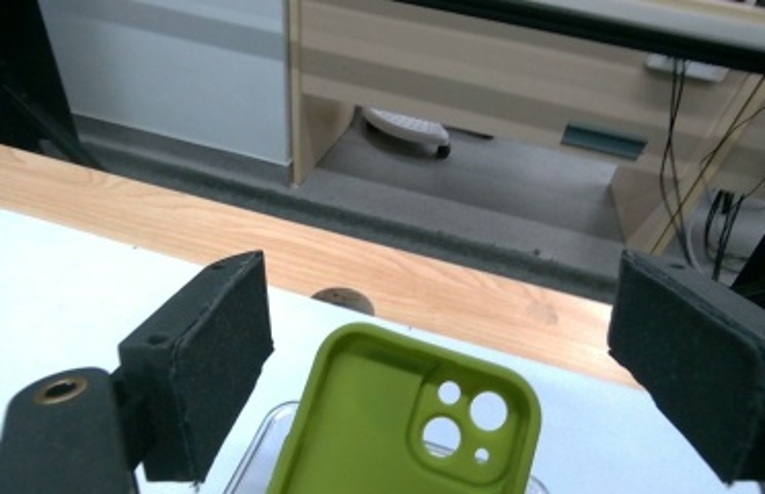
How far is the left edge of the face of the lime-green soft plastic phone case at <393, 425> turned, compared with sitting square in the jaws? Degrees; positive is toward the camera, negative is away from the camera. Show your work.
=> Normal (right, down, forward): (-0.02, -0.23, -0.97)
Line between the fingertips: (1.00, 0.01, -0.04)
Result: 1
